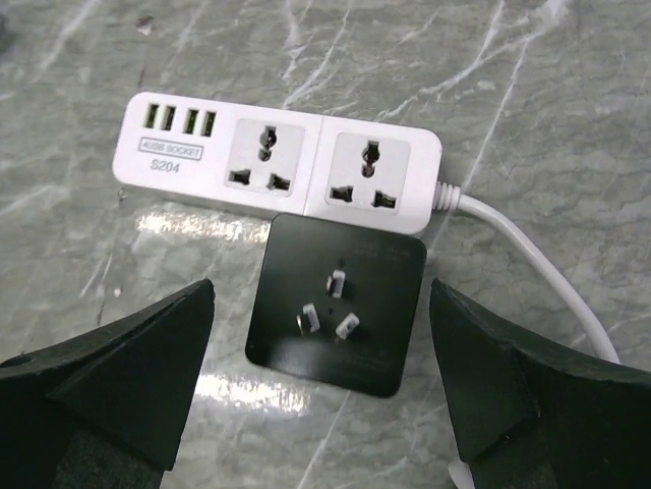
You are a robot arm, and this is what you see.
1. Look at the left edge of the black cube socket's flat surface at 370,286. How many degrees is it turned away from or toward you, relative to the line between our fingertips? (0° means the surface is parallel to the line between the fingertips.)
8° away
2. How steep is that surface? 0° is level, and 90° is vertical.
1°
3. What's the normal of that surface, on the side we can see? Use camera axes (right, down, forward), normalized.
[-0.16, -0.11, -0.98]
